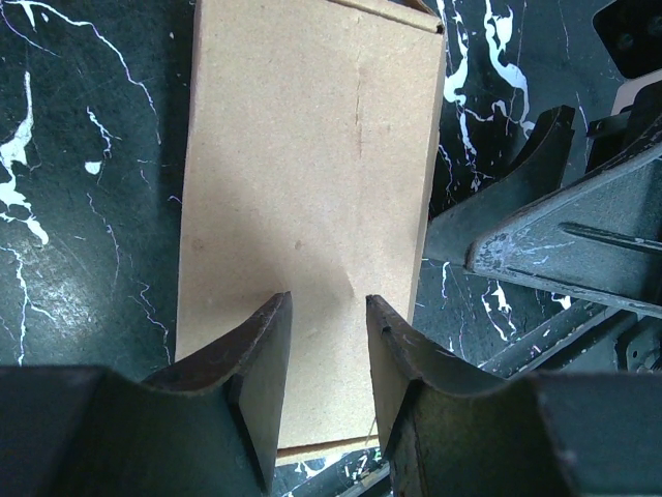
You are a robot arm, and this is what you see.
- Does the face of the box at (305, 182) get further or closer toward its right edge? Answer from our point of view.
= Further
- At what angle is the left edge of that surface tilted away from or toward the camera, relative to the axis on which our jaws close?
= 22 degrees toward the camera
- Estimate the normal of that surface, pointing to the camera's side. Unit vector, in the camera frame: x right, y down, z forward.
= [0.37, 0.18, -0.91]
